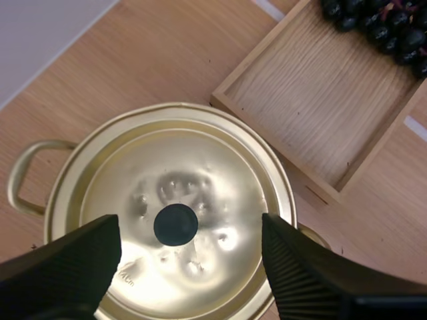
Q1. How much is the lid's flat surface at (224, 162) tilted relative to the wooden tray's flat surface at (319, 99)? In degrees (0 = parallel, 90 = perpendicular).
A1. 3 degrees

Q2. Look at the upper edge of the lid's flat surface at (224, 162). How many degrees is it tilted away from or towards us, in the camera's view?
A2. 8 degrees away

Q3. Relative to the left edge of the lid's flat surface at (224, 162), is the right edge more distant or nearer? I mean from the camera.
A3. more distant

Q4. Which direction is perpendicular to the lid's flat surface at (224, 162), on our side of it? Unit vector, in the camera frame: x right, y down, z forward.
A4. (0.10, -0.16, -0.98)

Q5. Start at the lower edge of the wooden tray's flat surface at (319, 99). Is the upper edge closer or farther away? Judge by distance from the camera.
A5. farther away

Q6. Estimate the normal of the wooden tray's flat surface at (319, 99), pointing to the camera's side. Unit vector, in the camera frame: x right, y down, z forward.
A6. (0.07, -0.13, -0.99)

